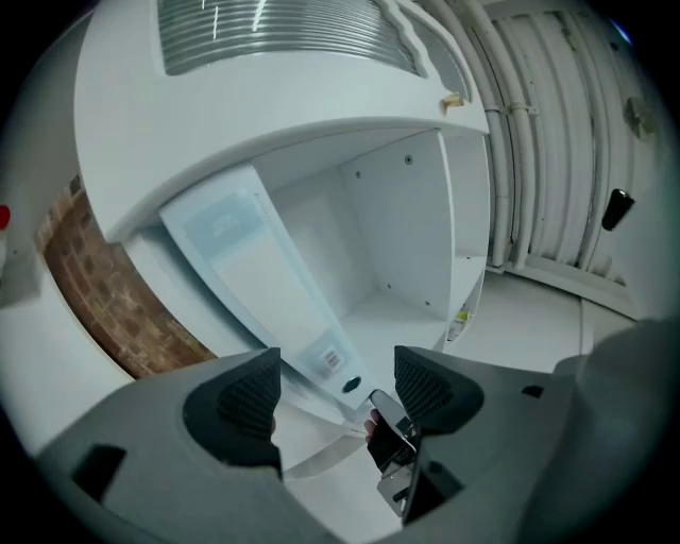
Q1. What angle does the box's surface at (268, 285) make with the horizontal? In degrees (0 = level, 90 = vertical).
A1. 85 deg

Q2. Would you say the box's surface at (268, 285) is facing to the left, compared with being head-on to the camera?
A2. No

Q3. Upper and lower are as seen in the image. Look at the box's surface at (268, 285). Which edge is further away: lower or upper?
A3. The lower edge

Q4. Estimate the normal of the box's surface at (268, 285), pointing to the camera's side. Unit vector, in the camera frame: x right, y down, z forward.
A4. x=0.59, y=0.20, z=-0.78

